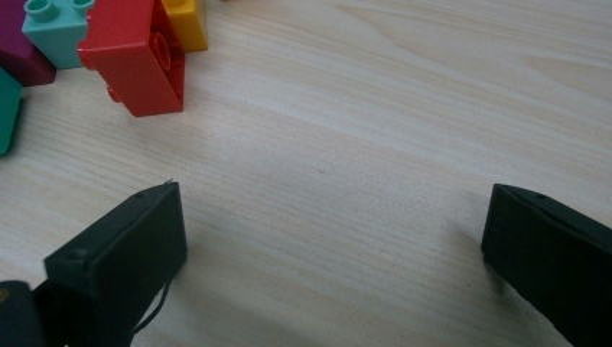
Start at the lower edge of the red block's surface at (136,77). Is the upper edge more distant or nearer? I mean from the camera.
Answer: Nearer
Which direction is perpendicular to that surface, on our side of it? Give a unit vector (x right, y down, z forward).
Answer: (0.20, 0.87, -0.45)
